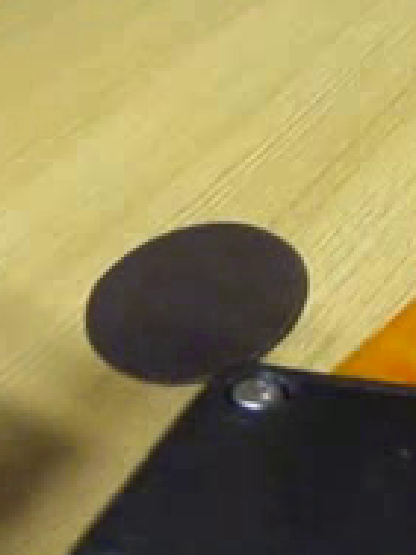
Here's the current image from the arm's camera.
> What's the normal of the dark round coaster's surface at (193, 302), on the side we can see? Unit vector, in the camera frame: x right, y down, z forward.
[-0.48, -0.63, -0.61]
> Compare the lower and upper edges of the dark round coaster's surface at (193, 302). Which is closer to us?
lower
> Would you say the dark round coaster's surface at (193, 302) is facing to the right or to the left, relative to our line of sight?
left
